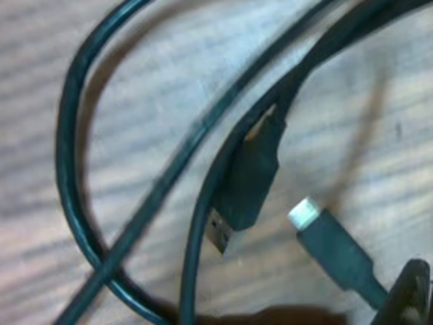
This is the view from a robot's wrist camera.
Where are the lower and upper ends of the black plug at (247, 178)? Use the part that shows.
(214, 250) and (278, 111)
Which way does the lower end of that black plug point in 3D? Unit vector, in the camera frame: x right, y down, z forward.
(-0.38, 0.91, 0.13)
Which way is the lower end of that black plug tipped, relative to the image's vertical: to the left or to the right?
Left
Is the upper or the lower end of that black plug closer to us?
Upper
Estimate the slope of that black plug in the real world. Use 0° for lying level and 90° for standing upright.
5 degrees
